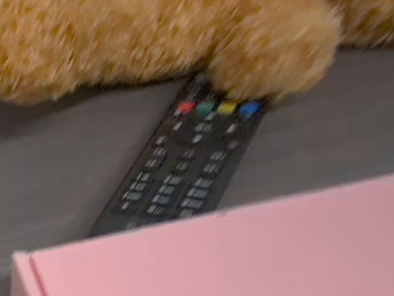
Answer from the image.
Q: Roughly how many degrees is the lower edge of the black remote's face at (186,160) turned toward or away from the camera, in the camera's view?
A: toward the camera by 62°
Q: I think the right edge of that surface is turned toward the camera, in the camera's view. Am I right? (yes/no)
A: no
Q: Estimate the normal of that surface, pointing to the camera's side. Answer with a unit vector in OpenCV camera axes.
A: x=0.15, y=-0.88, z=-0.45
